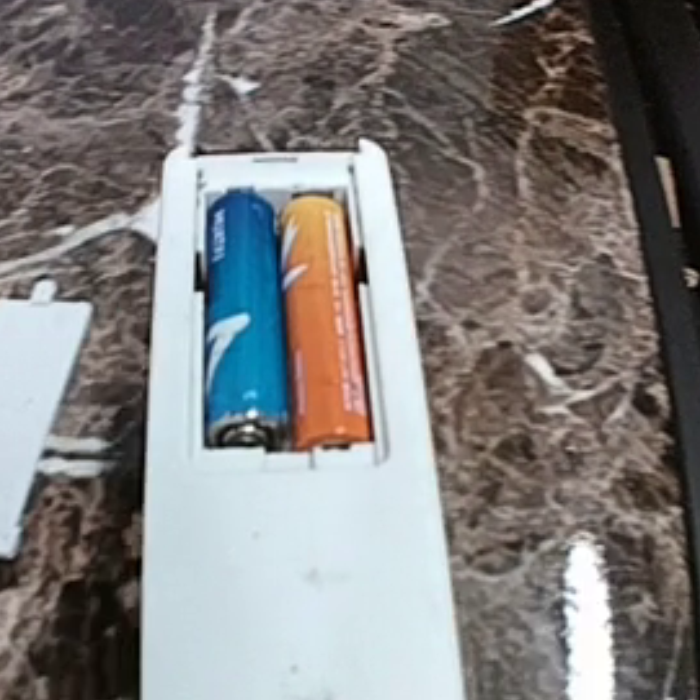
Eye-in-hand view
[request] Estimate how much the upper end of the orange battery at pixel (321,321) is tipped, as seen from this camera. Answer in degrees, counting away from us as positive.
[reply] 41
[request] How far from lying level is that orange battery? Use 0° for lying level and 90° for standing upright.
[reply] 1°.
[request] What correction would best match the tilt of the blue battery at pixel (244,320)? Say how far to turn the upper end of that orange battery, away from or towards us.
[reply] Turn it towards us by 1°.
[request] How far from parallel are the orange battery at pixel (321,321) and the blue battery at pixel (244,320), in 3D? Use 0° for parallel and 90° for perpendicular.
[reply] 1°.
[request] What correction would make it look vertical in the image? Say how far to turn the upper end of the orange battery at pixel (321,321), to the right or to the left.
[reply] Turn it right by 4°.
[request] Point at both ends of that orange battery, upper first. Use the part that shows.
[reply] (311,196) and (330,447)
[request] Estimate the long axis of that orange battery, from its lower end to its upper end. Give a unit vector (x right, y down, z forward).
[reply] (-0.07, -0.78, 0.62)
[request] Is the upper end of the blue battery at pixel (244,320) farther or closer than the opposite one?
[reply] Farther.
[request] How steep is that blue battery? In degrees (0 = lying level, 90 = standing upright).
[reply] 2°.
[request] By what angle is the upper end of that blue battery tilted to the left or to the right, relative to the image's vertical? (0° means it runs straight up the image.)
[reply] 0°.
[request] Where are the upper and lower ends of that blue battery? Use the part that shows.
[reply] (244,191) and (245,449)
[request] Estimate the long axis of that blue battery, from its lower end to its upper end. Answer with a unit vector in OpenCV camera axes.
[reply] (-0.07, -0.79, 0.61)
